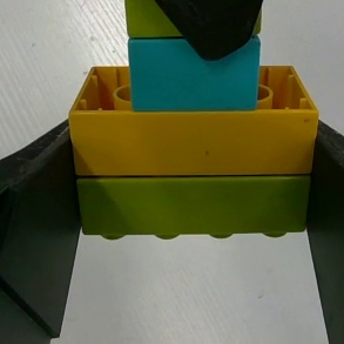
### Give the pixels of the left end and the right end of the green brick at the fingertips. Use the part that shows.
[76, 209] and [311, 204]

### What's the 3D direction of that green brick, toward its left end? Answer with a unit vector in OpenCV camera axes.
(-1.00, 0.01, 0.03)

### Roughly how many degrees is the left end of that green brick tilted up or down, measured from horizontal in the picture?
down by 1°

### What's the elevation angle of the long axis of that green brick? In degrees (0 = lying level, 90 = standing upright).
13°

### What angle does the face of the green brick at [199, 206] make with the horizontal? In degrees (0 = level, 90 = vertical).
45°

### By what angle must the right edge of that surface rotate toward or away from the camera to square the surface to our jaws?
turn it toward the camera by 2°

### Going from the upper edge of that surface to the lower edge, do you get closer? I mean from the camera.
no

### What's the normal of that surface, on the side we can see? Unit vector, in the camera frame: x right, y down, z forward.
(-0.02, 0.60, -0.80)

